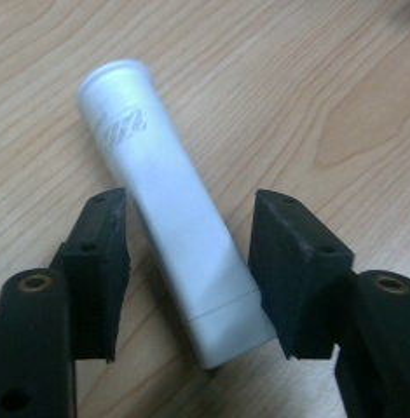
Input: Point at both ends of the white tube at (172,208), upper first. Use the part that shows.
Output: (99,67) and (247,351)
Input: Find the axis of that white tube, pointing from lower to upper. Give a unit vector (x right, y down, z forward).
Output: [-0.47, -0.87, 0.16]
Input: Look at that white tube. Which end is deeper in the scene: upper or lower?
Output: upper
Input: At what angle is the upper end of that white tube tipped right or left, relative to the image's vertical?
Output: 27 degrees left
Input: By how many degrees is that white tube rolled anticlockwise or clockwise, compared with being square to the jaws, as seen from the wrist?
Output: 30 degrees anticlockwise
